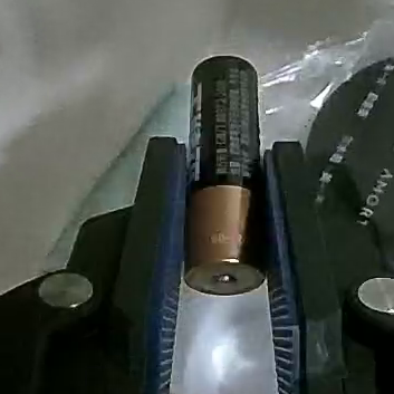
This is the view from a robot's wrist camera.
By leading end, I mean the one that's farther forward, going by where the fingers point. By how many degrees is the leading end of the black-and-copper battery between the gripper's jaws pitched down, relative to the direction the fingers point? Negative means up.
-27

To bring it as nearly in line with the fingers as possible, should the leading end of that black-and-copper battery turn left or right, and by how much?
Turn it left by 1°

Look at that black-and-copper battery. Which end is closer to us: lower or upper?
The lower end

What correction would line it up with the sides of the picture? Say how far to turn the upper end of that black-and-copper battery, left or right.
0°

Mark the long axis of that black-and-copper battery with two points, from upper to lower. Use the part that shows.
222,56 and 224,294

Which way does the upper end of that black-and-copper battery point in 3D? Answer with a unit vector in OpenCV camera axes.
(0.02, -0.87, 0.50)

